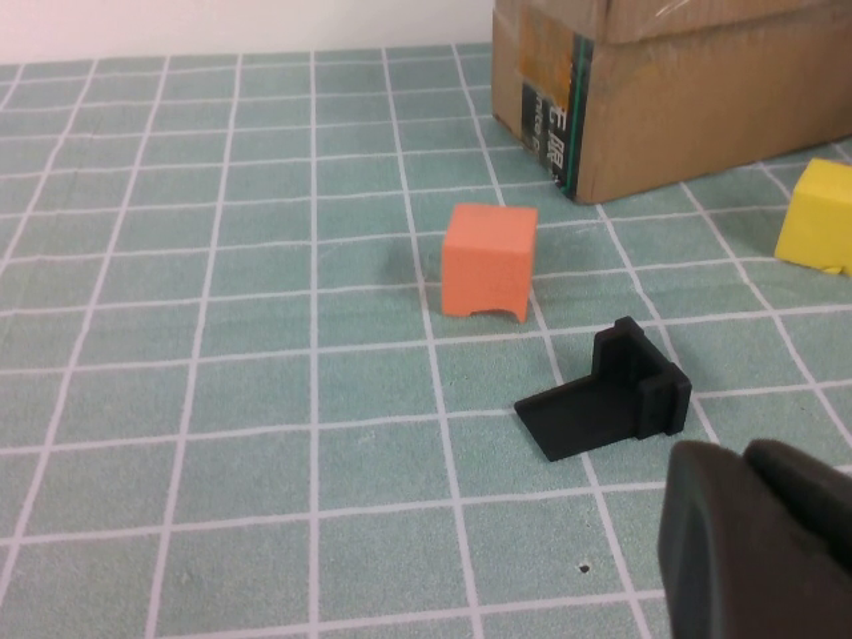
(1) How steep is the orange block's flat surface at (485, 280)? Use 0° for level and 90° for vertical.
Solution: 88°
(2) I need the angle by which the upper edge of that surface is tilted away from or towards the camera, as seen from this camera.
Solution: Towards the camera by 36°
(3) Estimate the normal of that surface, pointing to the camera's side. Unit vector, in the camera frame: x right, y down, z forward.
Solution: x=-0.14, y=0.62, z=-0.77
